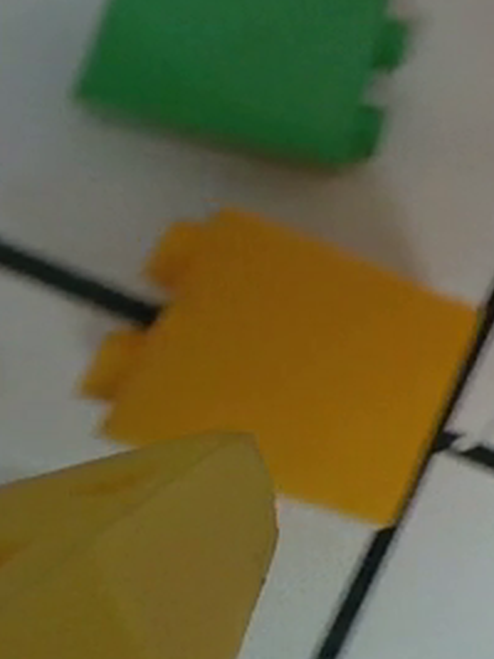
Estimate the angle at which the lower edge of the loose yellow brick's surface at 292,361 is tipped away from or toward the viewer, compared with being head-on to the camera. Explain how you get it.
Normal (right, down, forward): x=-0.10, y=0.09, z=-0.99
Result: Away by 7°.
